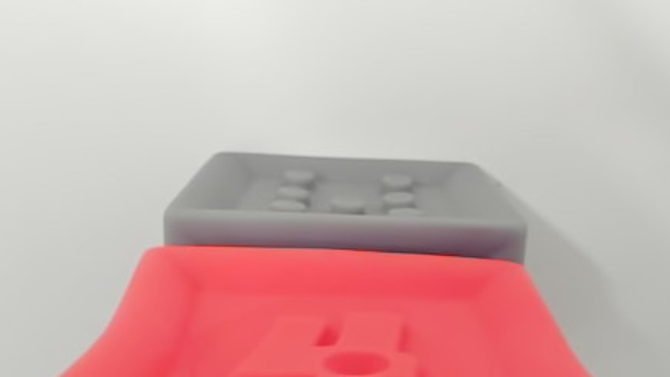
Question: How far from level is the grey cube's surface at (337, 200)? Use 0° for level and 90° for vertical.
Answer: 89°.

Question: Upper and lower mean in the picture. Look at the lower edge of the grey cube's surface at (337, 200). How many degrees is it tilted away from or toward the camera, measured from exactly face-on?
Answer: 76° toward the camera.

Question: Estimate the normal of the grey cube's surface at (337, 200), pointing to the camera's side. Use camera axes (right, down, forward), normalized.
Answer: (0.05, -0.97, -0.22)

